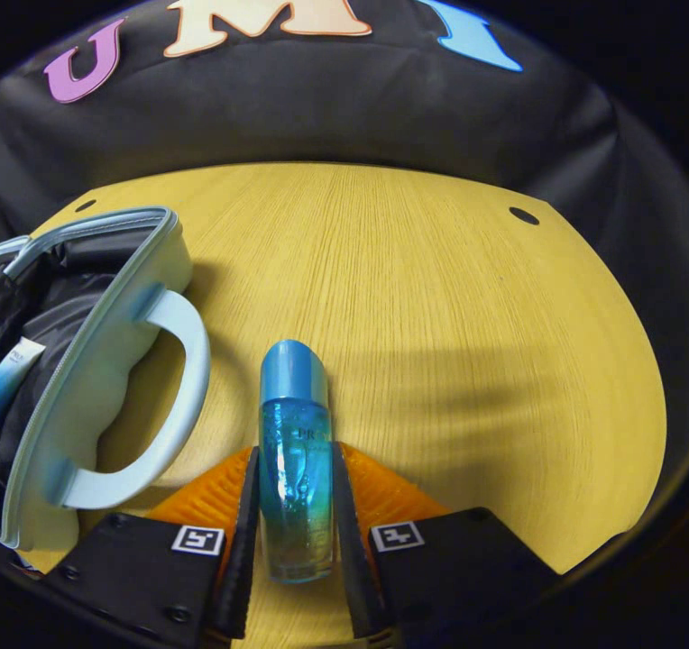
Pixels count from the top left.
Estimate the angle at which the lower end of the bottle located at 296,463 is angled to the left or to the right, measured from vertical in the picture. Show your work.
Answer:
Ends: lower 302,582; upper 291,340
Result: To the right by 3 degrees
